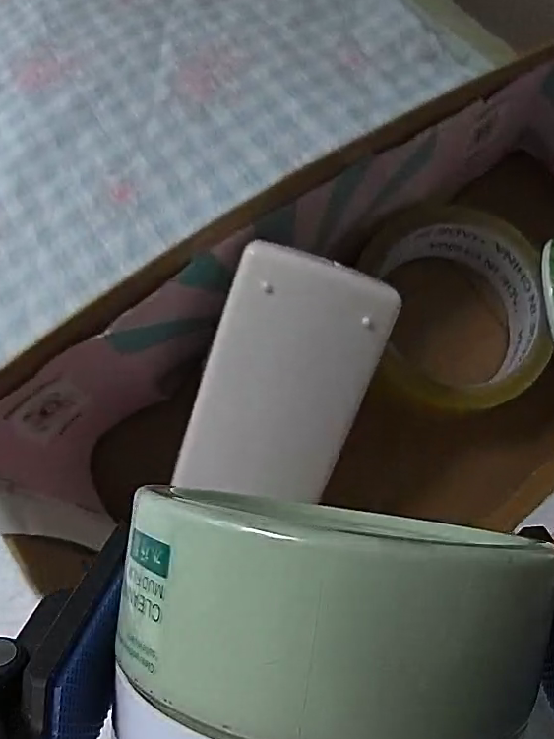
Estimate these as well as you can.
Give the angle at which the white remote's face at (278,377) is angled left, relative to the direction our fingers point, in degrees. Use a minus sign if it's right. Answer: -4
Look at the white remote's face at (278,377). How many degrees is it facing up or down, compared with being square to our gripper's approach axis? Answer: 4 degrees down
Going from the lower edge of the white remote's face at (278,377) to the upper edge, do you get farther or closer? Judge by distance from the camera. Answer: Closer
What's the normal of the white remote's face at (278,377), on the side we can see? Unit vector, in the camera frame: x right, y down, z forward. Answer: (-0.01, 0.32, -0.95)
